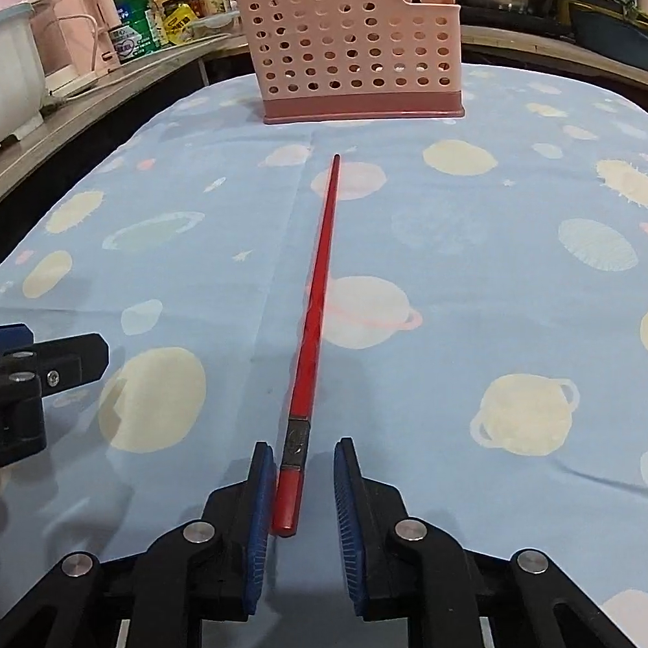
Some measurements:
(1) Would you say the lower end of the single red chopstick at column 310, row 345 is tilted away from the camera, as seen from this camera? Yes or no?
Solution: No.
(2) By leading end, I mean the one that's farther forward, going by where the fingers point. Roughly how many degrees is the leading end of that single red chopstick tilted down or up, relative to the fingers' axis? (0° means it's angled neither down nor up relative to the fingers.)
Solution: 39° up.
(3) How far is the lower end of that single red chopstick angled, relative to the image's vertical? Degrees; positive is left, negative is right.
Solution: 8
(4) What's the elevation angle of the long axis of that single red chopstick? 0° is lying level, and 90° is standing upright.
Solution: 0°.
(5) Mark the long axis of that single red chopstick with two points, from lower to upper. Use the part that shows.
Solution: column 282, row 537 and column 337, row 154
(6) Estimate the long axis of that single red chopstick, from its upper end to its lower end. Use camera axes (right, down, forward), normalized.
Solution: x=-0.09, y=0.75, z=-0.66
